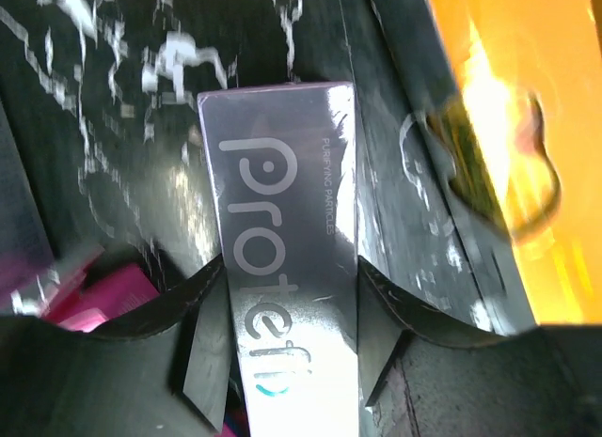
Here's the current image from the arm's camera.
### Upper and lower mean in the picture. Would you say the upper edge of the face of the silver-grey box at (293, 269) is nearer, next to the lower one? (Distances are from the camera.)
Yes.

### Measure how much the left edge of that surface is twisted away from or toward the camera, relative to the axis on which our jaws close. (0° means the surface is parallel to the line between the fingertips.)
2 deg toward.

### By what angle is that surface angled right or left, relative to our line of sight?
0 deg.

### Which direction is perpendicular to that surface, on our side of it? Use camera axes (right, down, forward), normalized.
(0.02, 0.34, -0.94)

